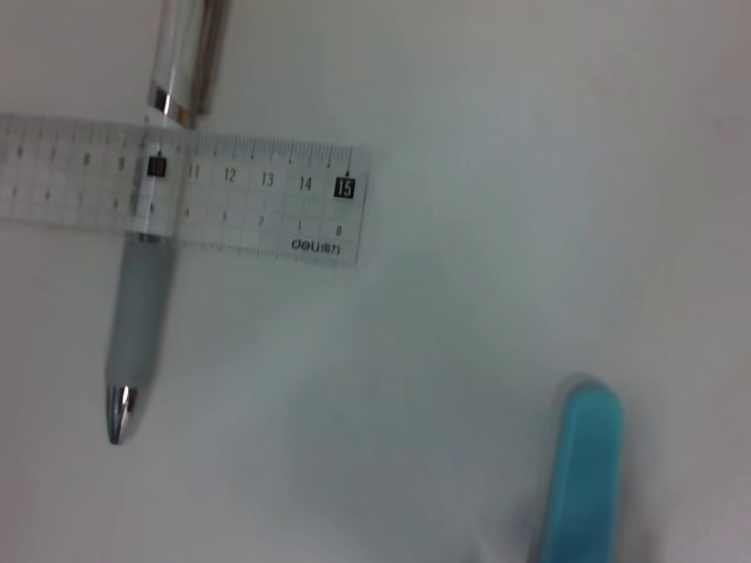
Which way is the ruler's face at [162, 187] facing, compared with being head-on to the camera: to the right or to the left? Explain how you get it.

Normal (right, down, forward): (-0.22, -0.05, -0.97)
Result: Left

